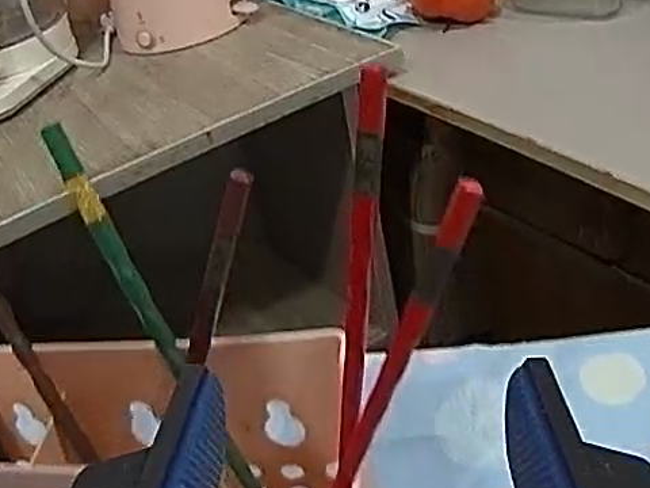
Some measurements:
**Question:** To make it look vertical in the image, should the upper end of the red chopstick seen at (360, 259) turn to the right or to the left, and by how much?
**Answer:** Turn it 4 degrees to the left.

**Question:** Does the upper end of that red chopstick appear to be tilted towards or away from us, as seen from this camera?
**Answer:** Towards us.

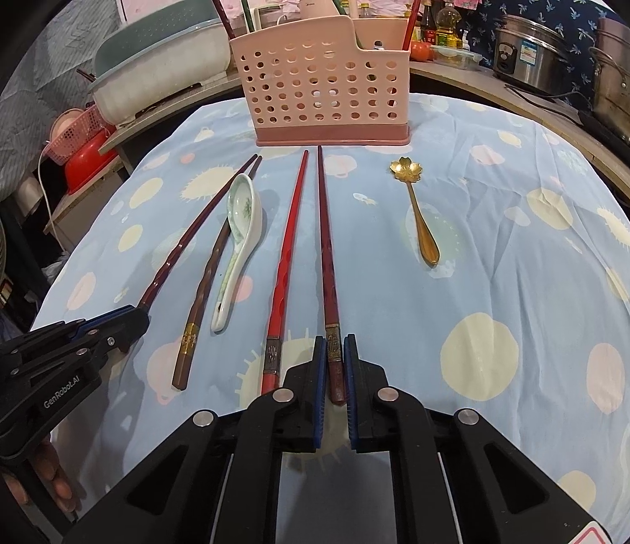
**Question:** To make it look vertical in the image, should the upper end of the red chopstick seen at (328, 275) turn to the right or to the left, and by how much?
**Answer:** Turn it 4 degrees to the right.

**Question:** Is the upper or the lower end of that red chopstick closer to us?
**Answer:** The lower end.

